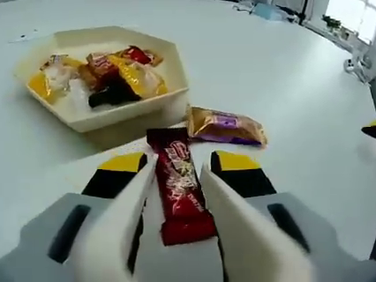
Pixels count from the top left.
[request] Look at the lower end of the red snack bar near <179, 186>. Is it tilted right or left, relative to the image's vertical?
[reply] right
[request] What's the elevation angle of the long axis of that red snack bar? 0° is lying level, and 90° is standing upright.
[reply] 3°
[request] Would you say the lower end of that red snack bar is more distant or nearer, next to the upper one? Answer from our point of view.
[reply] nearer
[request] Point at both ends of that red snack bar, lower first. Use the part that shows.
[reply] <190, 243> and <169, 127>
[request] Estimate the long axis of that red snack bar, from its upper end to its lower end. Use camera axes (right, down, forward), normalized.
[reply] (0.19, 0.82, -0.54)
